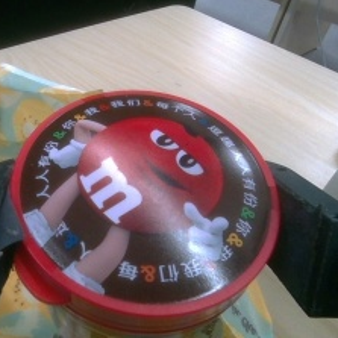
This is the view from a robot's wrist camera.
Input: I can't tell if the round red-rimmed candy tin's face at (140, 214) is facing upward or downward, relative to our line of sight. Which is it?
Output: Up.
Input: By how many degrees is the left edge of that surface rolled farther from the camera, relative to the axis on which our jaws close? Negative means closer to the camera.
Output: 0
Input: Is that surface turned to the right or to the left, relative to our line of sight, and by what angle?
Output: 7° right.
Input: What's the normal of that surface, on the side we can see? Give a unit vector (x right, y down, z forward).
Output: [0.16, -0.60, -0.79]
